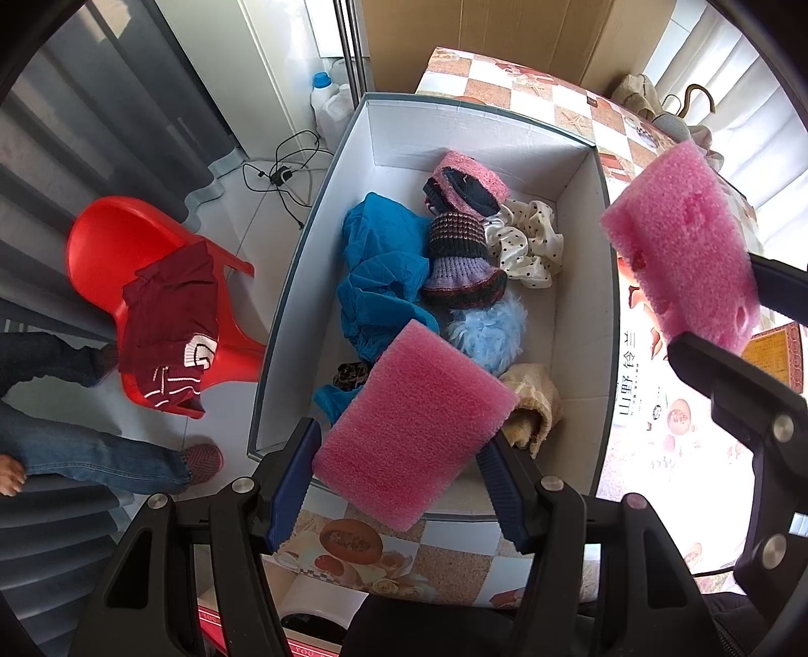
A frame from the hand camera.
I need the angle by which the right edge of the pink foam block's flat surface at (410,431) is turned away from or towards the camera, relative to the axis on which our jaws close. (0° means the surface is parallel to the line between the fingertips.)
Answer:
5 degrees towards the camera
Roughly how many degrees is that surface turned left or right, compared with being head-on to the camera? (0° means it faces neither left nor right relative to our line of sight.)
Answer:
2 degrees left
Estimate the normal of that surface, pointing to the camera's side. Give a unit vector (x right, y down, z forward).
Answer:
[-0.05, -0.03, -1.00]
